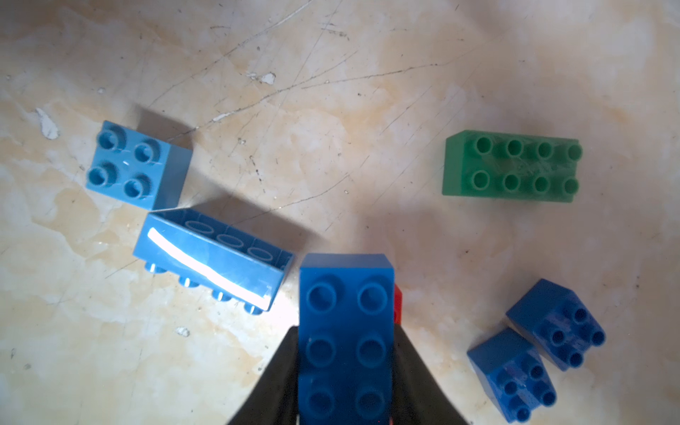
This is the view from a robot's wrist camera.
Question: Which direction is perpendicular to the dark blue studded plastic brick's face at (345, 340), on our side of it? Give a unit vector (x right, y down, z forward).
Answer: [0.00, -0.01, -1.00]

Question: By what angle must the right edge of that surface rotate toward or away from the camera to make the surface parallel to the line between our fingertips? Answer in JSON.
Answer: {"turn": "none", "degrees": 0}

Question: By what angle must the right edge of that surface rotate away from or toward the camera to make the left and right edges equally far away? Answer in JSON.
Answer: {"turn": "toward", "degrees": 1}

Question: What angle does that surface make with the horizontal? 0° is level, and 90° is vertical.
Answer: 5°.

